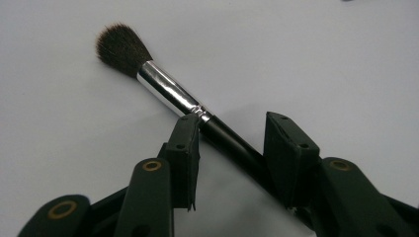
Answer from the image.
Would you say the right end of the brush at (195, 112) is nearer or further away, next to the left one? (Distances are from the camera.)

Nearer.

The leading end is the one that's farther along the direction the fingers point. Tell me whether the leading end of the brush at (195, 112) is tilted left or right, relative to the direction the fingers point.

Left.

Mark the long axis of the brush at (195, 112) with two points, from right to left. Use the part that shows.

(282, 189) and (103, 31)

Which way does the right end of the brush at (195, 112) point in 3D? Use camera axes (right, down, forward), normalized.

[0.74, 0.65, -0.16]

